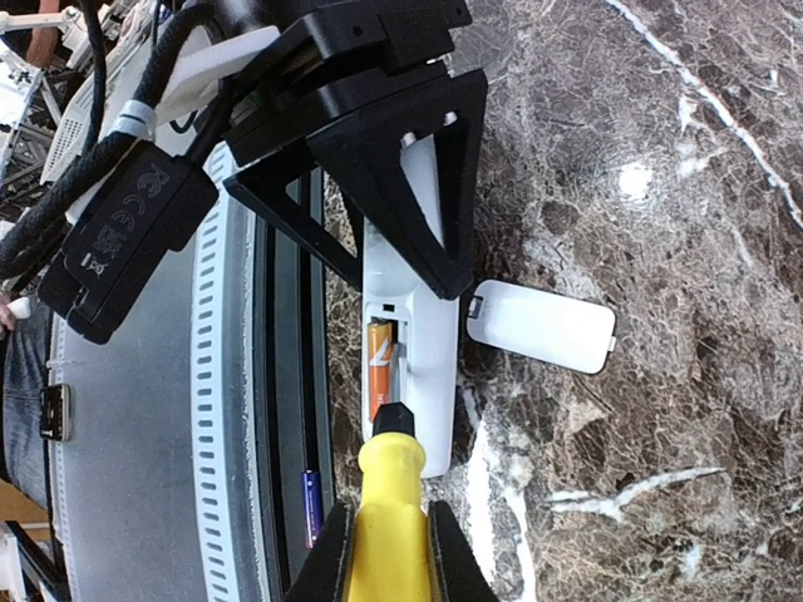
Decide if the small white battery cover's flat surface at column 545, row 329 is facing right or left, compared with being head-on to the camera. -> left
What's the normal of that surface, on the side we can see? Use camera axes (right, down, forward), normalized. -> (-0.49, -0.17, -0.86)
